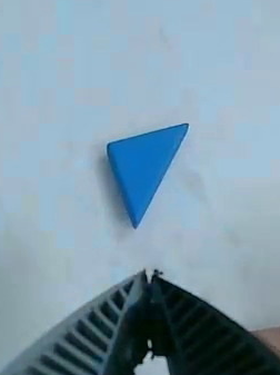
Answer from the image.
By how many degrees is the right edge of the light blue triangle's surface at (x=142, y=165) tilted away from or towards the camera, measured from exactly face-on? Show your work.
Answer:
Normal (right, down, forward): (0.11, -0.35, -0.93)
Result: away by 7 degrees
